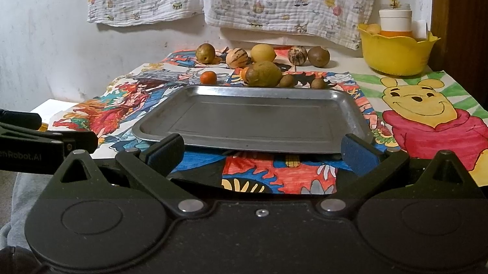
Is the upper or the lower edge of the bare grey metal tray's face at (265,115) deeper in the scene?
The upper edge

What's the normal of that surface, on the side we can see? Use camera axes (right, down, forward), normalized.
(-0.06, -0.84, -0.54)

